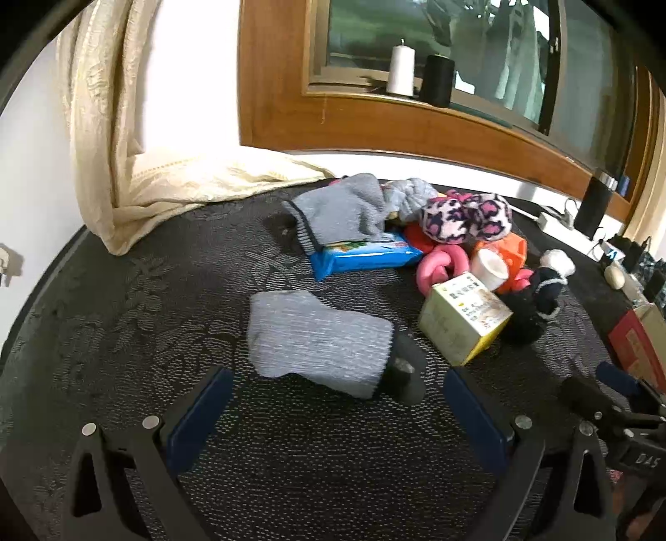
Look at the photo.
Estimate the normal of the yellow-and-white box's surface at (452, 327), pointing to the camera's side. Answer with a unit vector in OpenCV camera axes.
(-0.87, 0.26, -0.42)
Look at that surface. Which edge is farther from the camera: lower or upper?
The lower edge.
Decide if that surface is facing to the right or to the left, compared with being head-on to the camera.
To the left.
